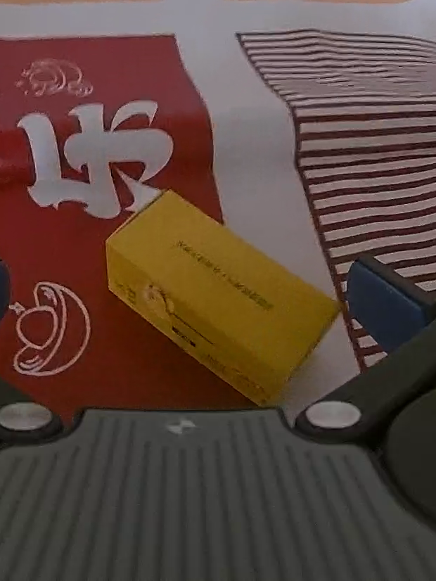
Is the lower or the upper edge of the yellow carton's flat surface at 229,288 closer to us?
lower
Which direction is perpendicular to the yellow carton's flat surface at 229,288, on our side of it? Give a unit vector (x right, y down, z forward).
(0.09, -0.45, -0.89)
